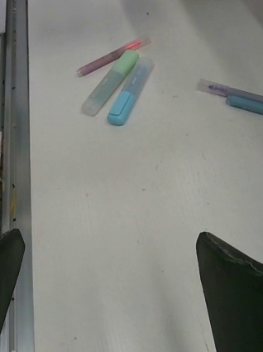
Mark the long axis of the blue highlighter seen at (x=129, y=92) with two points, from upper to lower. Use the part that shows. (x=148, y=58) and (x=112, y=124)
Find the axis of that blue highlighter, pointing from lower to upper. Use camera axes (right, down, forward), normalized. [0.34, -0.77, 0.54]
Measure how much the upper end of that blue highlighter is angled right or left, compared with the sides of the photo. 28 deg right.
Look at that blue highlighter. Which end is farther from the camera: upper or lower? Upper.
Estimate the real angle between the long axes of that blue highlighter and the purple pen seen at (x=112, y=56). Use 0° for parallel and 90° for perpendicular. 42 deg.
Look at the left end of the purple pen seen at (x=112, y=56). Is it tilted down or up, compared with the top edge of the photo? Down.
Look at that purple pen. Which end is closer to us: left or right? Left.
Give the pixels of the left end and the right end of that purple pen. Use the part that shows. (x=77, y=74) and (x=149, y=37)
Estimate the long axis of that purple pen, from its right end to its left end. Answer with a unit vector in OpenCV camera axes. [-0.87, 0.48, -0.14]
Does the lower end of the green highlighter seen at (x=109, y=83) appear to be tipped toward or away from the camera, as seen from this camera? Toward.
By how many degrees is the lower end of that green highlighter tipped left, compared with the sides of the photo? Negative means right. 38
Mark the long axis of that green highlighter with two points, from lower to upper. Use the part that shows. (x=85, y=114) and (x=135, y=50)
